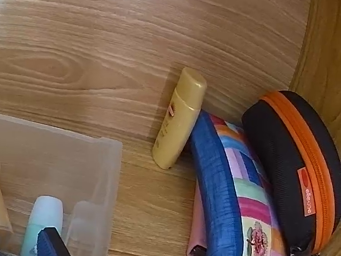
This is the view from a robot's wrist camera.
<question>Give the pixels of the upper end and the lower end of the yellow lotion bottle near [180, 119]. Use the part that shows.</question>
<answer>[196, 70] and [159, 168]</answer>
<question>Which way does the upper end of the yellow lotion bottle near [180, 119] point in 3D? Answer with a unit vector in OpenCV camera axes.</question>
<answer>x=0.36, y=-0.81, z=-0.46</answer>
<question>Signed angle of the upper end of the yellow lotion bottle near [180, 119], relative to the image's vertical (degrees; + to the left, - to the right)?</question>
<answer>-21</answer>
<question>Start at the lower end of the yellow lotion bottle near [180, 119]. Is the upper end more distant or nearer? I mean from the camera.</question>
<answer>Nearer</answer>
